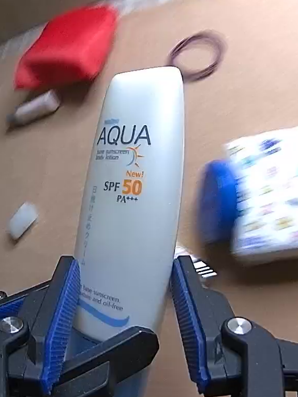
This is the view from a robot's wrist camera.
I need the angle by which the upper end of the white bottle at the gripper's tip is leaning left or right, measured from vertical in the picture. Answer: 6° right.
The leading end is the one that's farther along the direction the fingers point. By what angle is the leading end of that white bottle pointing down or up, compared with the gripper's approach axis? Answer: 68° up.
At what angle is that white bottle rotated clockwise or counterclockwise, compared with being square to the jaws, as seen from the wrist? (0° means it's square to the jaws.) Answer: 7° clockwise.
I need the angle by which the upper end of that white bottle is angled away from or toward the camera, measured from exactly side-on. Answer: 3° away from the camera.
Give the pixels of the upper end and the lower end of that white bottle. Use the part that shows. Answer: <145, 63> and <113, 356>
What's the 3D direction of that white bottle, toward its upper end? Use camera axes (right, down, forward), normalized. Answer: x=0.10, y=-0.99, z=0.09
